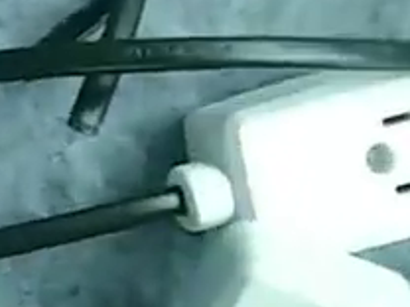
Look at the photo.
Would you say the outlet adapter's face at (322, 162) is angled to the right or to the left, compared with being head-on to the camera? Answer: Right.
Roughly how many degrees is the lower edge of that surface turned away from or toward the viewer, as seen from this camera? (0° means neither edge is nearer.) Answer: Away by 5 degrees.
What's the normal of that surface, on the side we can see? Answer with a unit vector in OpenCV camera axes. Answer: (0.47, 0.07, -0.88)
